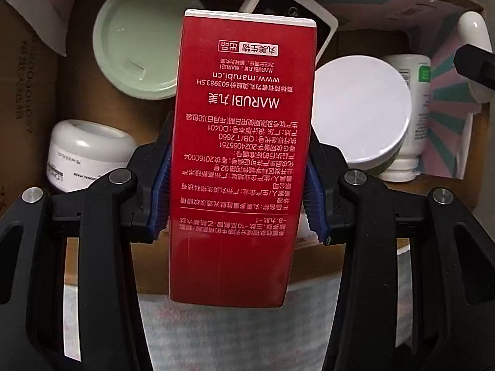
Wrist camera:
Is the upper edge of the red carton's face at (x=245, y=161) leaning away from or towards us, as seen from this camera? Towards us
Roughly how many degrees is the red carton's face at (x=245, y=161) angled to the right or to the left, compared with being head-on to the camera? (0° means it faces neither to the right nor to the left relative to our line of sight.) To the right by 5°
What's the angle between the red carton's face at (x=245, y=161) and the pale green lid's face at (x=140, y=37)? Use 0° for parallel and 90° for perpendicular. 14°
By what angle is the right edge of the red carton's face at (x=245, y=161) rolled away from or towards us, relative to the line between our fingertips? Away from us by 3°
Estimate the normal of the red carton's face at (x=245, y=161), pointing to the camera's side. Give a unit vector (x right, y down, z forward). x=0.09, y=0.35, z=-0.93
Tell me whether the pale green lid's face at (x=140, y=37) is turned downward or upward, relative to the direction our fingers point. Upward
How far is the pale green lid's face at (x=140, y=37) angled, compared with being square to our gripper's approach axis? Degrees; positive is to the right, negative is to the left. 18
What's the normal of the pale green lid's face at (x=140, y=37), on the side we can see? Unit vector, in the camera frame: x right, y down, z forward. x=0.33, y=0.32, z=-0.89
